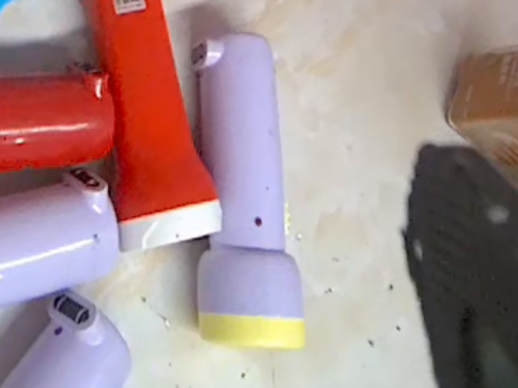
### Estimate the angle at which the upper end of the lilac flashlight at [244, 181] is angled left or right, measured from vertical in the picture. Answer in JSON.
{"direction": "left", "degrees": 4}

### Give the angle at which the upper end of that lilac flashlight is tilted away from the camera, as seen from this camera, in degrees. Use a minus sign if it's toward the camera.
7

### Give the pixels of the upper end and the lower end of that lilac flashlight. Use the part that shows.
[233, 33] and [257, 347]

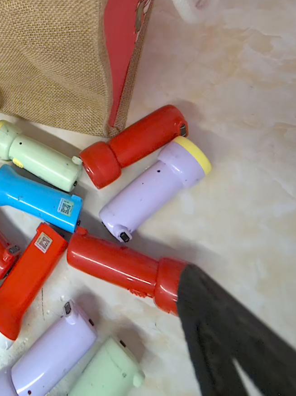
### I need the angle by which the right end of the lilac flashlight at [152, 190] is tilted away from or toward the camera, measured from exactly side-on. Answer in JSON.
{"direction": "away", "degrees": 6}

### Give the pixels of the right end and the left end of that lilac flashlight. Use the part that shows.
[198, 148] and [107, 229]

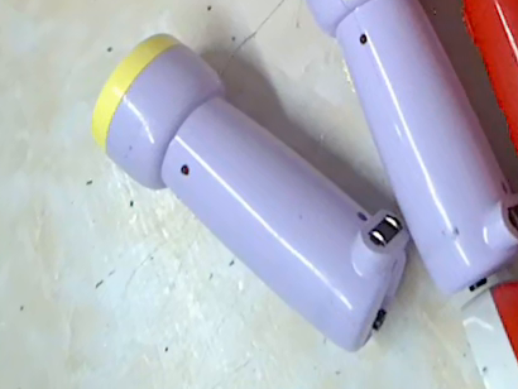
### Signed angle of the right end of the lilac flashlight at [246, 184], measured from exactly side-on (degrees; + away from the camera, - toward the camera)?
-19

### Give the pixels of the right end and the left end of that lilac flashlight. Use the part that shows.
[387, 311] and [117, 66]

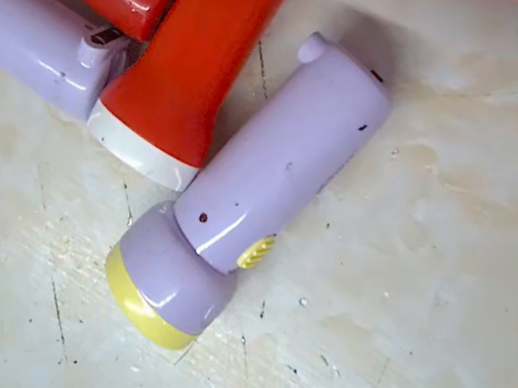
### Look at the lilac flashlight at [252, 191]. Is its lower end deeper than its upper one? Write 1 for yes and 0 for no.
1

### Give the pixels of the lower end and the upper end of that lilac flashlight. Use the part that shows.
[132, 322] and [366, 66]

